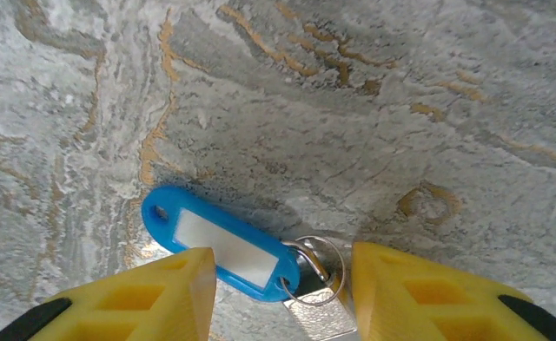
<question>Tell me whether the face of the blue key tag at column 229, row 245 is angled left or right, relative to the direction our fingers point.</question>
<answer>left</answer>
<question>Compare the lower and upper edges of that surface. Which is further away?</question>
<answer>the lower edge</answer>
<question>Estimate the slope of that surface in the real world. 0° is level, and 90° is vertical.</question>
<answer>5 deg</answer>
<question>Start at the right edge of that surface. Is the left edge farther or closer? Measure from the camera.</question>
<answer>farther</answer>
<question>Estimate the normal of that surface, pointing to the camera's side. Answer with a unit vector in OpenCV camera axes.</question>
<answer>x=-0.22, y=0.37, z=-0.90</answer>
